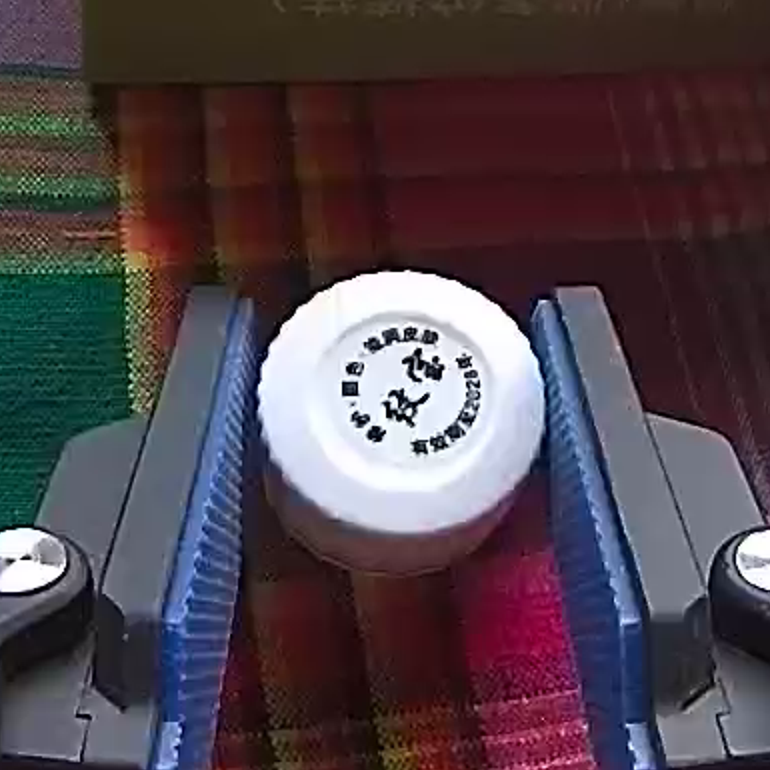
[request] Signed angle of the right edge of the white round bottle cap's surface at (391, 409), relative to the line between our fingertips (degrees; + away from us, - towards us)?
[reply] 7
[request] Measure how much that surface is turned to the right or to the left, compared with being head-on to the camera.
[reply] 8° to the right.
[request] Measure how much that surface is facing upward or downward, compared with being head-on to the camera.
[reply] 19° upward.
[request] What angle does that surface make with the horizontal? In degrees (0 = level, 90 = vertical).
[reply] 4°.
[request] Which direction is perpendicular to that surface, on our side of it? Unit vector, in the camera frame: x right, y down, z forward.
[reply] x=0.13, y=-0.35, z=-0.93
